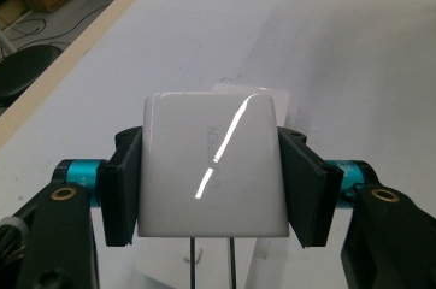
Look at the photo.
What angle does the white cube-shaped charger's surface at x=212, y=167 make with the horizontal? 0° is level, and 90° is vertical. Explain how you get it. Normal (right, down, forward): (0.06, -0.32, -0.94)
Up: (-0.09, -0.57, -0.82)
Result: 18°
